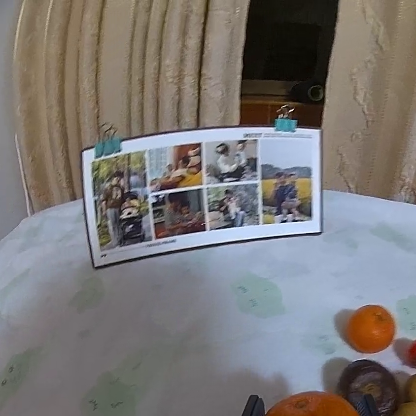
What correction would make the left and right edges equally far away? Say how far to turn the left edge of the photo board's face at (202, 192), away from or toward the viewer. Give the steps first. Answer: Normal (right, down, forward): (0.09, 0.04, -0.99)
Result: Turn it 4 degrees away from the viewer.
